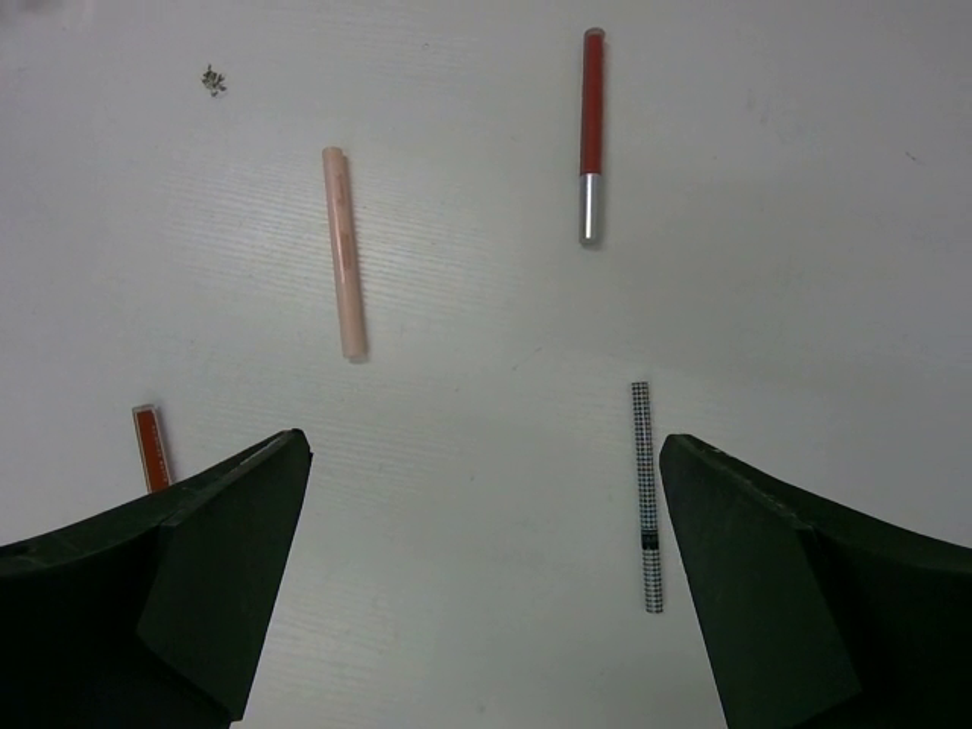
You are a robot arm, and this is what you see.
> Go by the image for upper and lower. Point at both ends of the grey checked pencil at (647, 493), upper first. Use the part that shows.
(640, 381) and (654, 612)
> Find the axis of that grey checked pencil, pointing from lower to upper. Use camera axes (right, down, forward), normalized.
[-0.04, -1.00, 0.08]
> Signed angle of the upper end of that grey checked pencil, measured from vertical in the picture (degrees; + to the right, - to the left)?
-4
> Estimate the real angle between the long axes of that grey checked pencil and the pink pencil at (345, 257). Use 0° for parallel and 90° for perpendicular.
4 degrees
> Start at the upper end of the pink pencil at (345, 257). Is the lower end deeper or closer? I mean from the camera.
Closer
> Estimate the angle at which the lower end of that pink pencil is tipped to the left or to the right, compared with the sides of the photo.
5 degrees right
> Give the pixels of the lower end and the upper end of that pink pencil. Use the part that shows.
(355, 362) and (335, 146)
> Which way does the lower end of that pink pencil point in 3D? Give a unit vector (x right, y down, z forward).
[0.12, 0.99, -0.09]
